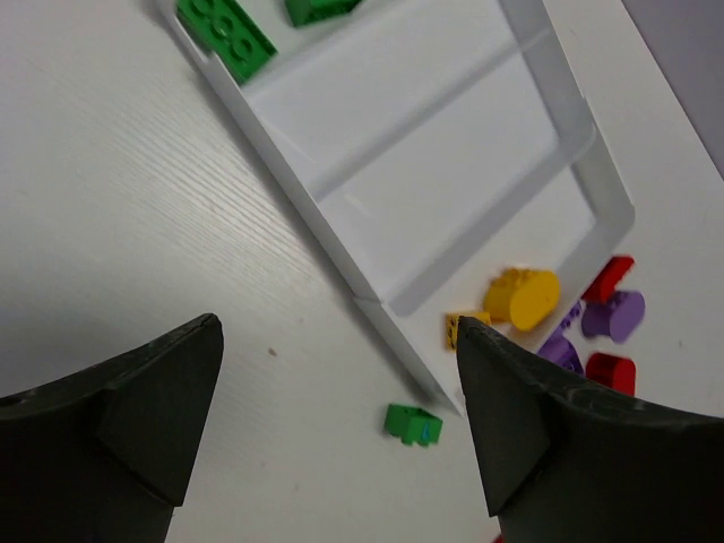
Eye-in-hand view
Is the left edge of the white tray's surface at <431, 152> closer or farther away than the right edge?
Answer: Closer
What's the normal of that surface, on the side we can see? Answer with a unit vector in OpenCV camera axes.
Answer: [0.47, 0.06, -0.88]
